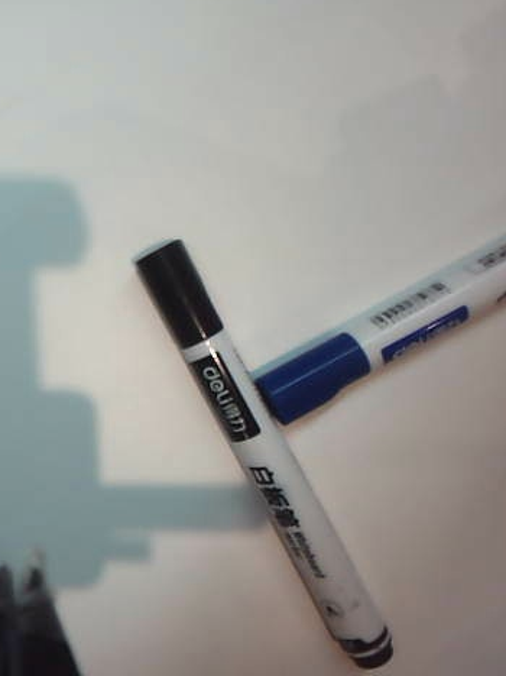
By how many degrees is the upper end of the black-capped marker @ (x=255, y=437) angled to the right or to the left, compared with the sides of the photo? 28° left
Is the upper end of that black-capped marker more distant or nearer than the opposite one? Nearer
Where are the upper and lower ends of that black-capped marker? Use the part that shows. (x=154, y=247) and (x=377, y=666)
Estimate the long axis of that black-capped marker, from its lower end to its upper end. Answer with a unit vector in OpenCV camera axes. [-0.45, -0.88, -0.16]
